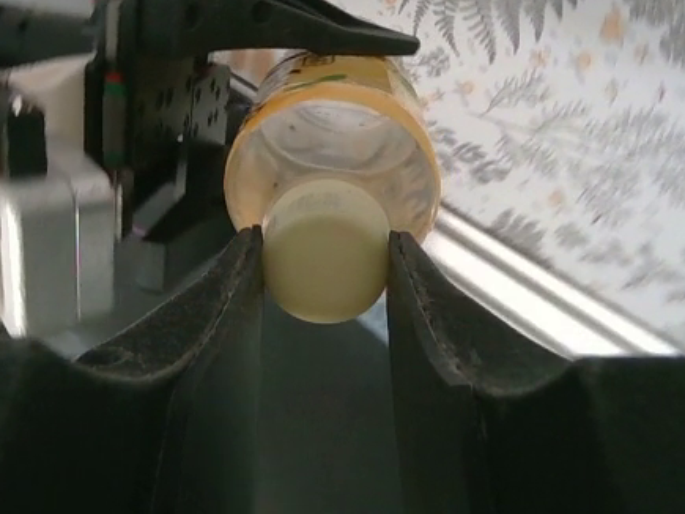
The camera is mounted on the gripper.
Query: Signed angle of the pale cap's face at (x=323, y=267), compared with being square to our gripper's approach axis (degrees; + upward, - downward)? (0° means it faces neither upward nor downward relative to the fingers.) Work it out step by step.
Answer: Normal (right, down, forward): [0.05, 0.37, -0.93]
Fingers: [0.00, -0.85, 0.52]
Result: 37
